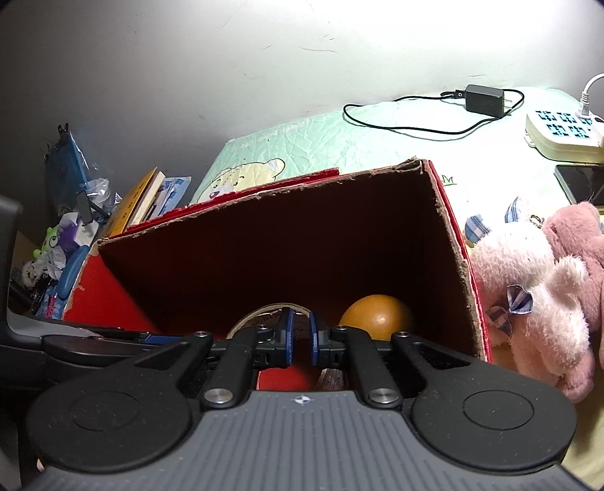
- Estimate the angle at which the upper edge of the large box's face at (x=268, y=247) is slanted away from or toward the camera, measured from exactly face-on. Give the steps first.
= Normal (right, down, forward): [-0.08, 0.73, -0.68]
Result: 48° toward
